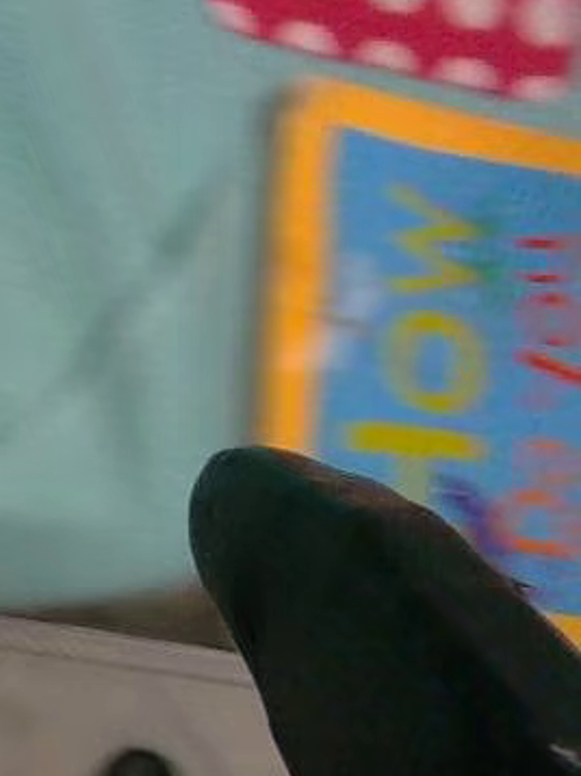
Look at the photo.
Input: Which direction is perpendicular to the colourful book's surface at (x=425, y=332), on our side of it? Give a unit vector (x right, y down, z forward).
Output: x=0.54, y=-0.14, z=-0.83
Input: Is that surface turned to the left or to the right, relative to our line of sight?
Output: to the right
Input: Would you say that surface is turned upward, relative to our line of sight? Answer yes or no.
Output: yes
